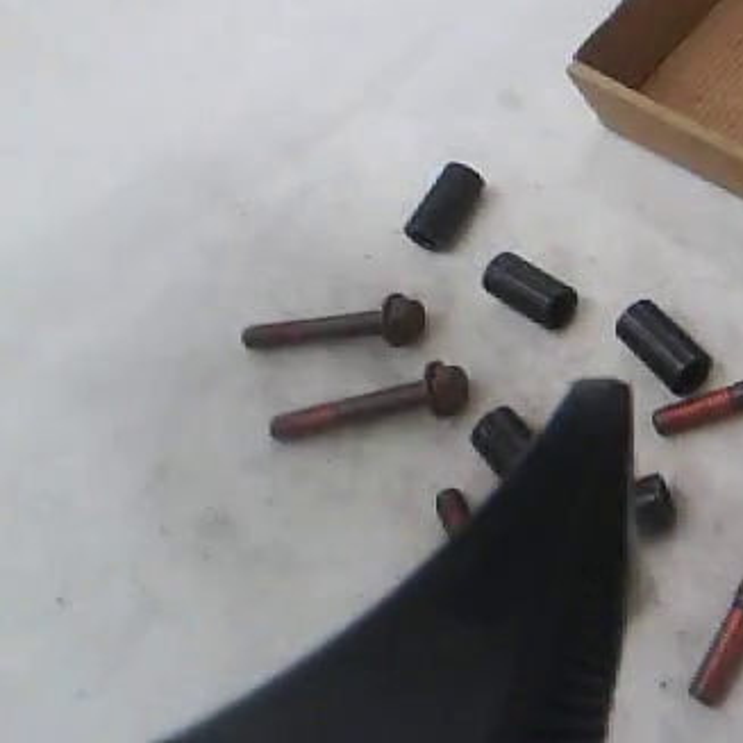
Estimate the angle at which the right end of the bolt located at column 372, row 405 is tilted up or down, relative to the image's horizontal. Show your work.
Ends: right column 468, row 382; left column 271, row 430
Result: up by 14°
